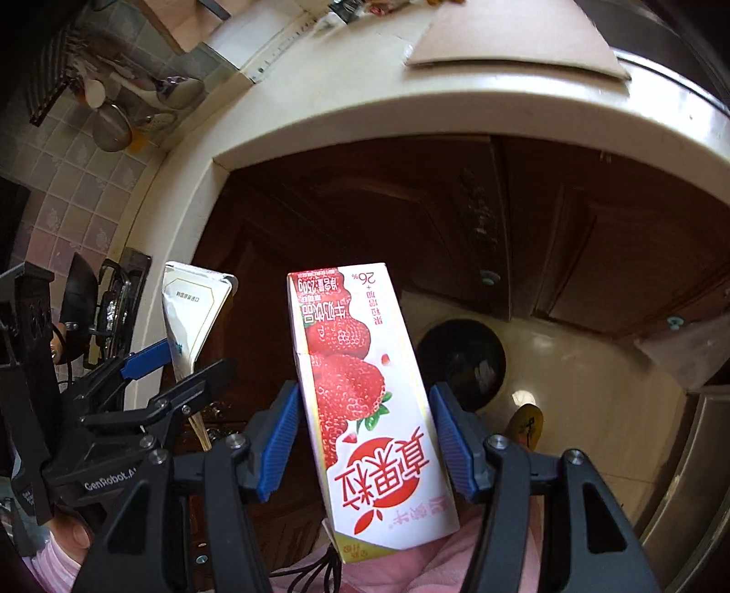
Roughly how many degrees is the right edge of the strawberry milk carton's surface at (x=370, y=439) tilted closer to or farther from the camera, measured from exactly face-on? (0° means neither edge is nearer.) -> 5° farther
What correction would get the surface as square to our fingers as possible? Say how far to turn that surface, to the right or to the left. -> Turn it 6° left
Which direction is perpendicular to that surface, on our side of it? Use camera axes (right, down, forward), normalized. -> x=0.08, y=-0.55, z=-0.83
